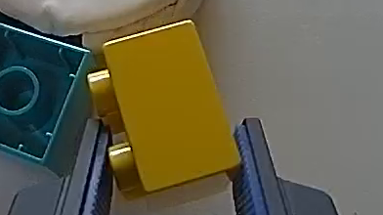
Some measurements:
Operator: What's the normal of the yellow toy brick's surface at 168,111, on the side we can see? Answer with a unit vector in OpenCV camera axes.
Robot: (0.05, -0.28, -0.96)
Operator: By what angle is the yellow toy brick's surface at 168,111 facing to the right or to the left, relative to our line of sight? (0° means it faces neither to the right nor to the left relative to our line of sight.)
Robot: to the right by 1 degree
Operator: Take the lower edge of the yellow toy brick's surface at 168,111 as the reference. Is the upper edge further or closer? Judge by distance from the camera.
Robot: further
